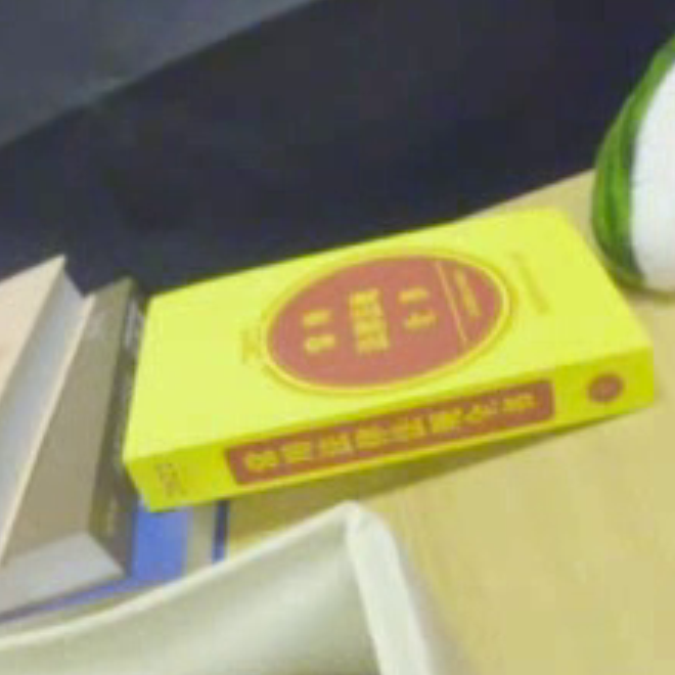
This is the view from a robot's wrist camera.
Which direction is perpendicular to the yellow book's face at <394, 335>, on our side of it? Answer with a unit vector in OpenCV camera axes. [-0.23, -0.77, -0.59]
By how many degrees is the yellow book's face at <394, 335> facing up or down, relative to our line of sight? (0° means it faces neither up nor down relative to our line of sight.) up by 52 degrees
